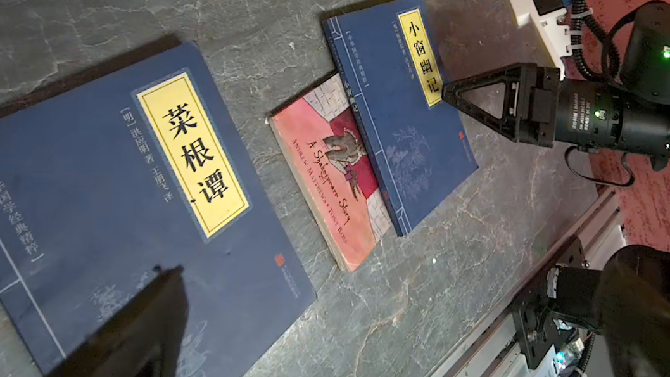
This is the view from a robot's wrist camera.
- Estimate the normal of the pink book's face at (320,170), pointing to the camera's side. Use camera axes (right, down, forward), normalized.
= (0.64, -0.04, -0.77)
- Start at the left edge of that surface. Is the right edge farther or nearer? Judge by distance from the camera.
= Farther.
